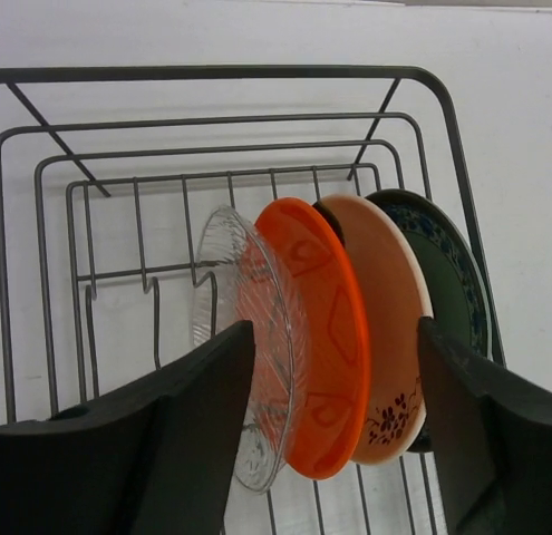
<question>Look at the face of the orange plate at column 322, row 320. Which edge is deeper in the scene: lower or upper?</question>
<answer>lower</answer>
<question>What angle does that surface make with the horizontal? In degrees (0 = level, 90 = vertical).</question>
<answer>70 deg</answer>
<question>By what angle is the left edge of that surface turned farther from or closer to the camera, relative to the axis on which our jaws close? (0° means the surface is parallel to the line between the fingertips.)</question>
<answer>54 deg farther</answer>
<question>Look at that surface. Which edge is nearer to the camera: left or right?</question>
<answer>right</answer>
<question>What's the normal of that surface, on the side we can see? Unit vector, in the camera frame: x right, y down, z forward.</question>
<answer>(-0.90, 0.07, -0.43)</answer>
